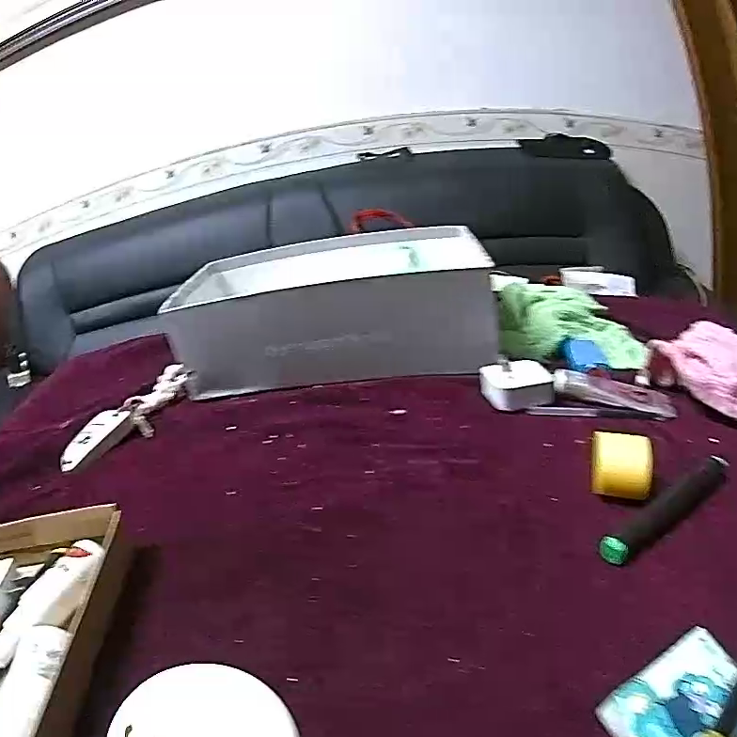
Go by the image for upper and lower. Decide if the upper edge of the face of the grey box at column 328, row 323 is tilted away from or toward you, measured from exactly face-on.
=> Toward
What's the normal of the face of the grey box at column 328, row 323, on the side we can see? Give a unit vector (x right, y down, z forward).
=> [-0.04, 0.45, -0.89]
